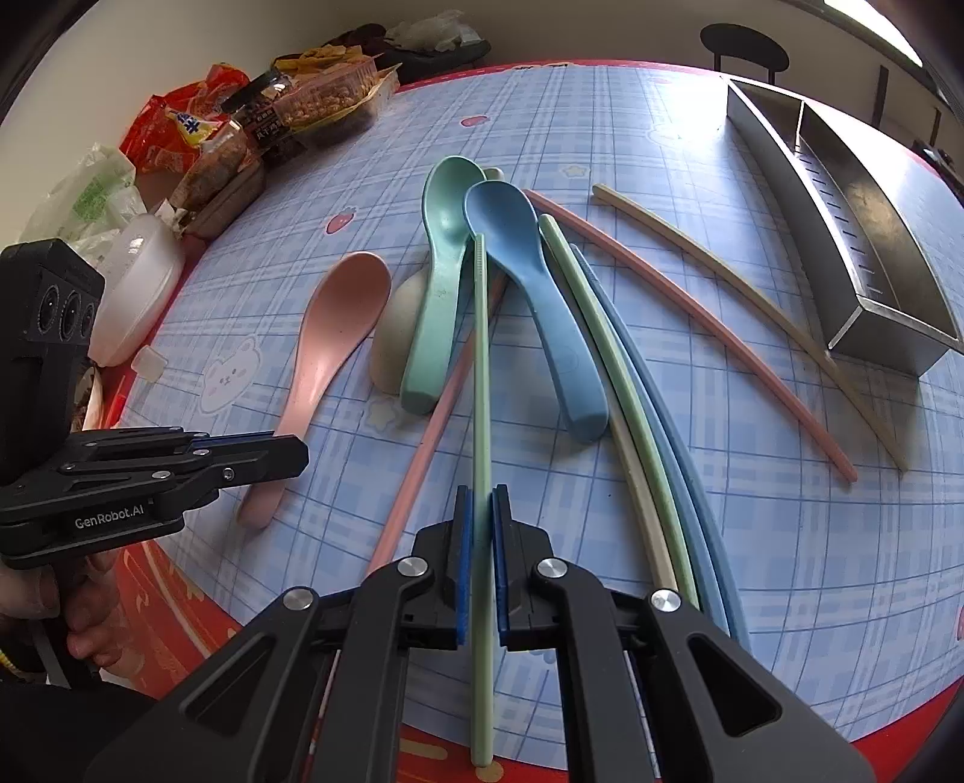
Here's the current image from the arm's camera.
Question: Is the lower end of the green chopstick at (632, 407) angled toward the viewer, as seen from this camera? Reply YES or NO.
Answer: YES

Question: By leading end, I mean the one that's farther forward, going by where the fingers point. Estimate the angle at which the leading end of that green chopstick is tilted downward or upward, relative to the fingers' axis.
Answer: upward by 49°

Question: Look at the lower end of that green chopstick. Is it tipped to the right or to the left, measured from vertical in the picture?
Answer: to the right

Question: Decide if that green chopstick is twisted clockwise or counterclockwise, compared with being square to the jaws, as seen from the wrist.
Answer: counterclockwise

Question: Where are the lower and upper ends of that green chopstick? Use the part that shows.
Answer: (690, 610) and (543, 214)

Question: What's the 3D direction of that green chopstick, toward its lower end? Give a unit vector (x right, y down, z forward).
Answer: [0.20, 0.87, -0.44]

